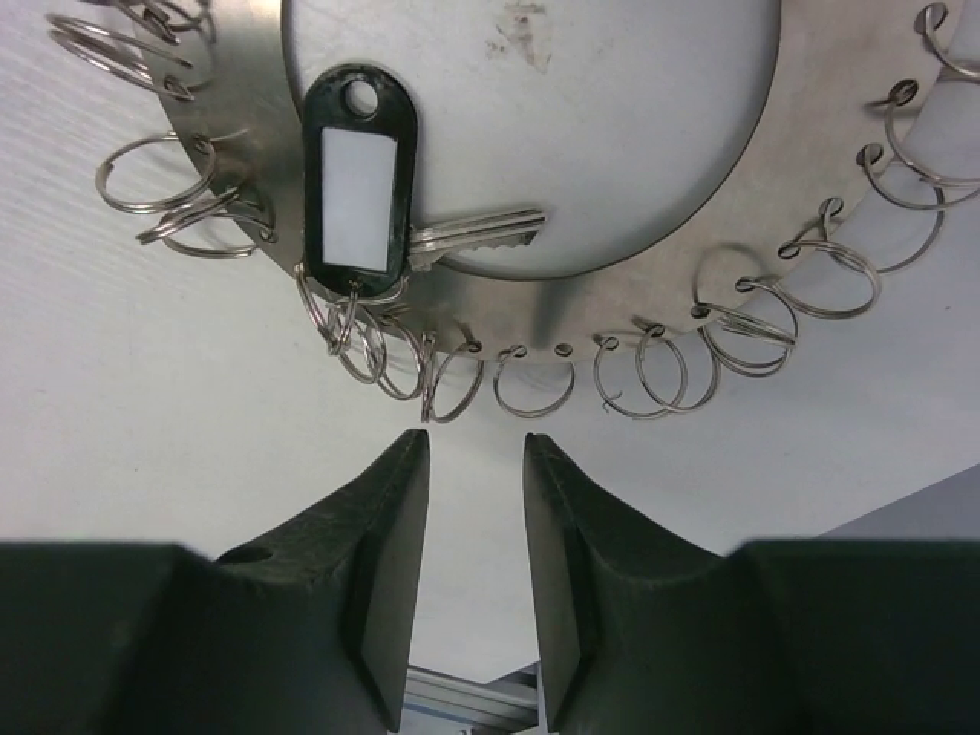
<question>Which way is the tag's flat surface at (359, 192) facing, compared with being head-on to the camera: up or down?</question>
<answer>Down.</answer>
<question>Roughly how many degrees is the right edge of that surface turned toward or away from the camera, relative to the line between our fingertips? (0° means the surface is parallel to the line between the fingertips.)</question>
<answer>0 degrees.</answer>
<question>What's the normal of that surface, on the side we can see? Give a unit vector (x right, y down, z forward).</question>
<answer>[0.01, 0.63, -0.77]</answer>
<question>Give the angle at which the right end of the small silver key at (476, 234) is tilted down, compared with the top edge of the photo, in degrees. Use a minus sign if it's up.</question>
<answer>-11</answer>
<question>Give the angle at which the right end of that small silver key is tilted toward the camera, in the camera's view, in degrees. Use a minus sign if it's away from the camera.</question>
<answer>11</answer>
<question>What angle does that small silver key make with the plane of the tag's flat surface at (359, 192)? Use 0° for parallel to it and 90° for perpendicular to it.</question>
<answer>4 degrees.</answer>
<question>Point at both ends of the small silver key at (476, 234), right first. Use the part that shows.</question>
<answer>(547, 221) and (405, 247)</answer>
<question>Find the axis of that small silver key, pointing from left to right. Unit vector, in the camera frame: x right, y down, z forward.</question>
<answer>[0.97, -0.14, -0.20]</answer>
